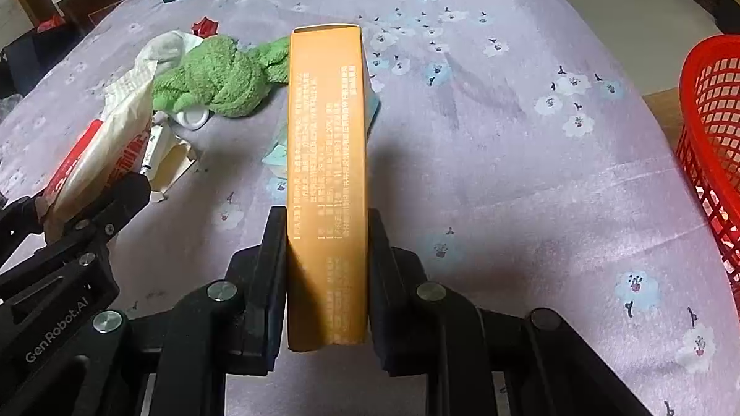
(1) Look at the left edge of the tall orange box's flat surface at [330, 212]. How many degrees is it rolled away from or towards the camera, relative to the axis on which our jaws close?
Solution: Away by 9 deg.
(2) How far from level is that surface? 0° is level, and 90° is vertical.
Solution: 32 deg.
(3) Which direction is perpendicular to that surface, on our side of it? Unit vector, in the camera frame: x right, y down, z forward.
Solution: (-0.03, -0.13, -0.99)
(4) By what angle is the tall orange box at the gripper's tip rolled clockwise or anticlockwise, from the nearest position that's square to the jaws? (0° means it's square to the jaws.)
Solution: 0 deg.
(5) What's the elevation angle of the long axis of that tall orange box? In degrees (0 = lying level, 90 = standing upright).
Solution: 30 deg.
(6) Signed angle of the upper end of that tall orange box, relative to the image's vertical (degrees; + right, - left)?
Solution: 0
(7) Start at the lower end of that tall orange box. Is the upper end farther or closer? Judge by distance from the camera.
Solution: Farther.
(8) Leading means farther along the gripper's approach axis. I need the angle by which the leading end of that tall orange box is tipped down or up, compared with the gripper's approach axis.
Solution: Up by 55 deg.
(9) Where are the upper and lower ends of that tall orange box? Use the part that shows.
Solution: [326, 25] and [327, 351]
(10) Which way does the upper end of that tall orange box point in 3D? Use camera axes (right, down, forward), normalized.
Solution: (-0.03, -0.99, 0.11)
